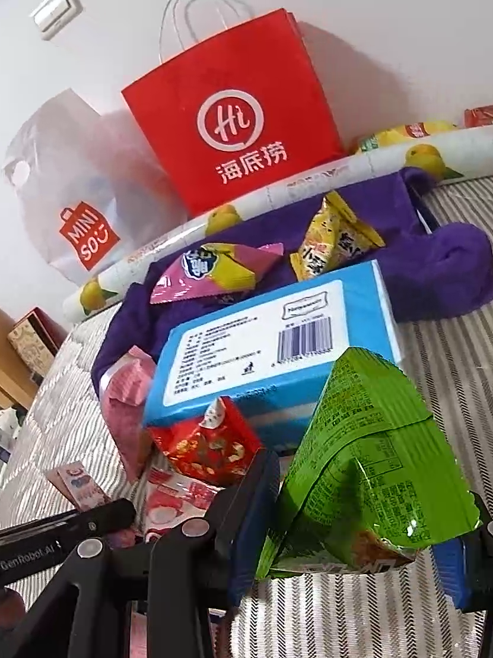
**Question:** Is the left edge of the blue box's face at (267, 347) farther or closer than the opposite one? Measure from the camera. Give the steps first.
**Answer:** Normal (right, down, forward): [-0.47, -0.68, -0.56]
Result: Farther.

